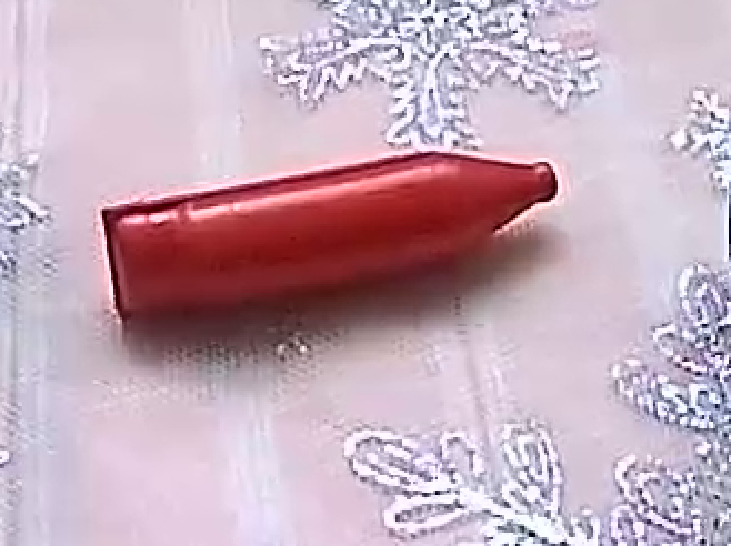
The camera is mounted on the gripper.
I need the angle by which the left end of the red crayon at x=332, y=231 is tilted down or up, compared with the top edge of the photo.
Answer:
down by 10°
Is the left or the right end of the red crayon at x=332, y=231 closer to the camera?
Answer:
left
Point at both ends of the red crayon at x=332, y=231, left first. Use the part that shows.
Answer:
x=105, y=269 and x=559, y=186
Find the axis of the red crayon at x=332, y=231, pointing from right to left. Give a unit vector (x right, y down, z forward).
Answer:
(-0.94, 0.19, -0.29)
